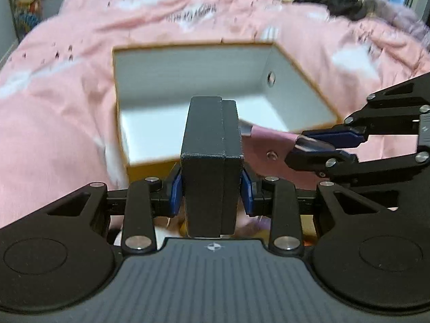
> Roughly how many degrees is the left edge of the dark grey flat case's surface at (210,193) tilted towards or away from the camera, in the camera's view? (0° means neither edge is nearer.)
away by 3 degrees
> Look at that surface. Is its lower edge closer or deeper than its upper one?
deeper
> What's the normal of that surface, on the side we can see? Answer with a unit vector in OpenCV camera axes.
(-0.03, 0.53, -0.85)
